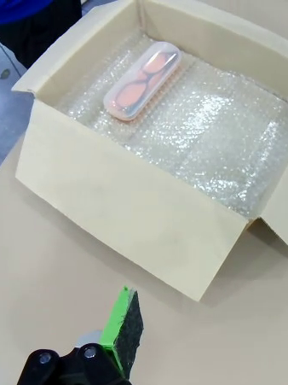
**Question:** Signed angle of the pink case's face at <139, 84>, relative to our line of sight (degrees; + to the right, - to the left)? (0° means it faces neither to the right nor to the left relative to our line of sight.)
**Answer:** -13

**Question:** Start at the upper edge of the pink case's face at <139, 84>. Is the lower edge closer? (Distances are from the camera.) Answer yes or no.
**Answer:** yes

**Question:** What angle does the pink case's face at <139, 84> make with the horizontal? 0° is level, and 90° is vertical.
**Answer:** 3 degrees

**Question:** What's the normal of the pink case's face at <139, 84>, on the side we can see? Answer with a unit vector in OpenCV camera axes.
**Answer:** (-0.18, -0.30, -0.94)

